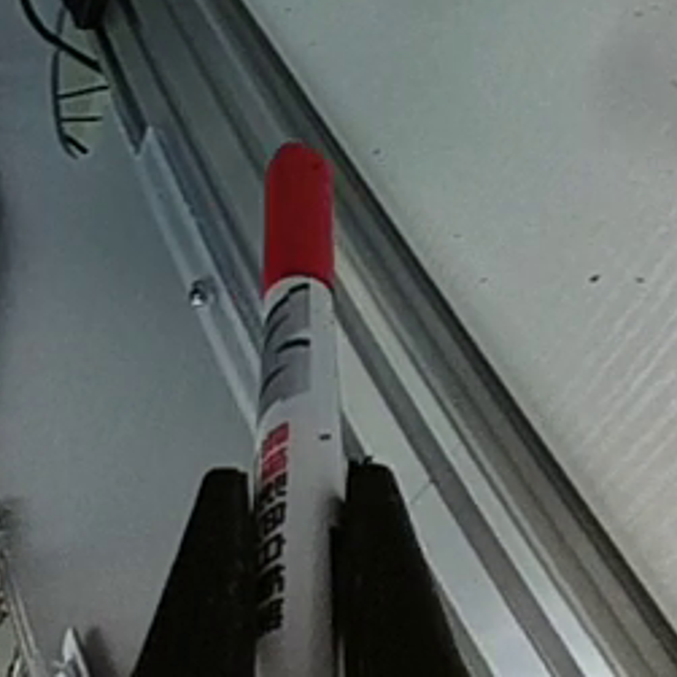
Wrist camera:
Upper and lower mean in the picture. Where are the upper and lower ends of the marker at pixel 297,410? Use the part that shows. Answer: 305,144 and 290,676
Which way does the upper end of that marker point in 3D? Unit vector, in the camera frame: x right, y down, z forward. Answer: [-0.02, -0.54, 0.84]
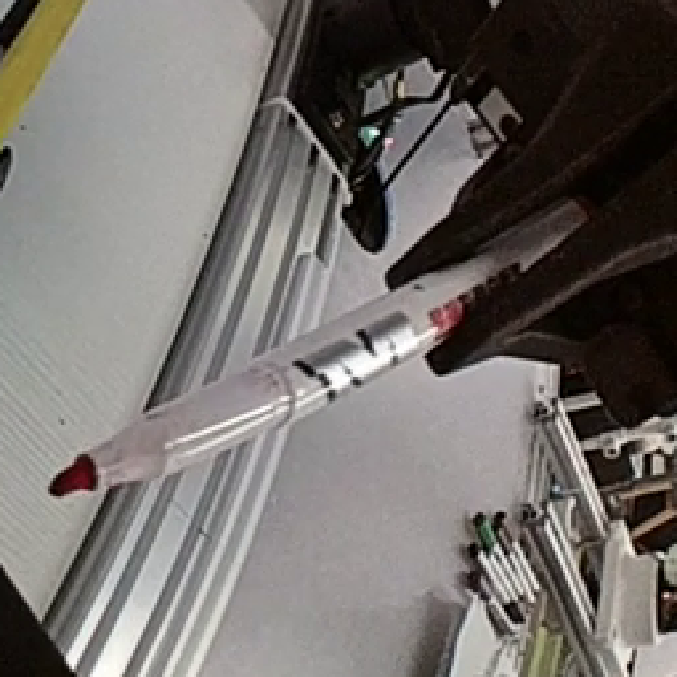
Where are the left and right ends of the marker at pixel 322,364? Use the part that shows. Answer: 51,491 and 580,206
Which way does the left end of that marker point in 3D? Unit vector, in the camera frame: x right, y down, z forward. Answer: [-0.65, 0.32, -0.69]
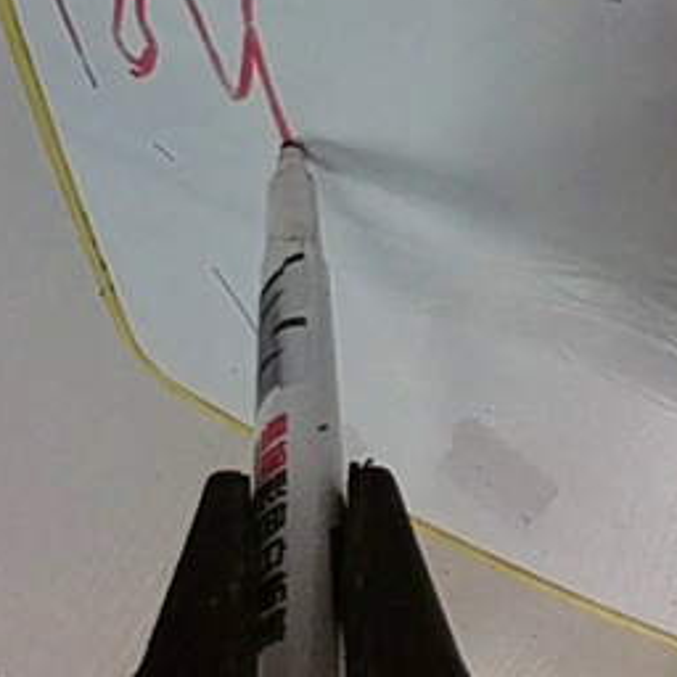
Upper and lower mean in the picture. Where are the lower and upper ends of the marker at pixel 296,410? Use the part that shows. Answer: 298,676 and 295,144
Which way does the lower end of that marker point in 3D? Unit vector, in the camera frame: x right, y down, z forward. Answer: [0.04, 0.68, -0.73]
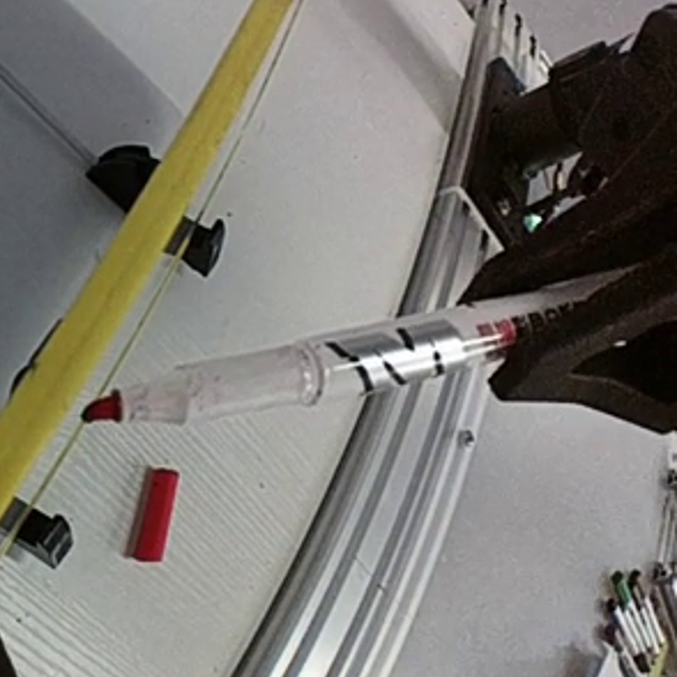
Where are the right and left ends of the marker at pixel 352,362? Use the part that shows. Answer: 618,287 and 83,416
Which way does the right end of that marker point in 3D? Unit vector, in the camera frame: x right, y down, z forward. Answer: [0.83, -0.17, 0.53]
